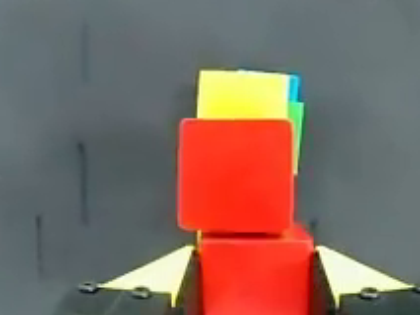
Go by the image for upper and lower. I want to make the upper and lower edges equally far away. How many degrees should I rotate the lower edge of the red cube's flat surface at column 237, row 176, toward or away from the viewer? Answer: Turn it toward the viewer by 4°
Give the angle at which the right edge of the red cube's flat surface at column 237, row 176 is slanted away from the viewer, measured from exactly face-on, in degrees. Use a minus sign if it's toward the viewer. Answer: -12
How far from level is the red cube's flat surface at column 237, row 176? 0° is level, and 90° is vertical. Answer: 9°
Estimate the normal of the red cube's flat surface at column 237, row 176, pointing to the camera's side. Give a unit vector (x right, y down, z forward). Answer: [-0.27, 0.02, -0.96]
